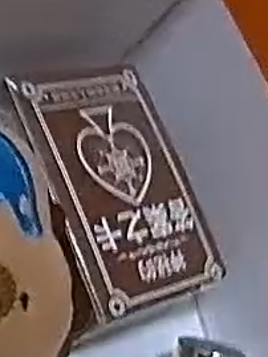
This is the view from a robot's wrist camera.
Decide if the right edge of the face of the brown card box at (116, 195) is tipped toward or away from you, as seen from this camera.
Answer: Away
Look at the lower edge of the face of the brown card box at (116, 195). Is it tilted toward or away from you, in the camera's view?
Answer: Toward
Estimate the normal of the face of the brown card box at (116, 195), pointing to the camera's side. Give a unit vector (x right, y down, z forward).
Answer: x=0.62, y=-0.44, z=-0.65
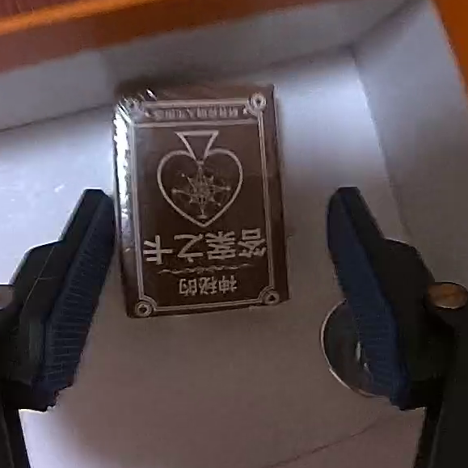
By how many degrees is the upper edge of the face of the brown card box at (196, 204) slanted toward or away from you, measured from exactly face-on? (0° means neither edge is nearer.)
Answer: Toward by 6 deg
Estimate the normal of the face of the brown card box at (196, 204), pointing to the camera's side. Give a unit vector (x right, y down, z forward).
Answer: x=0.23, y=0.15, z=-0.96
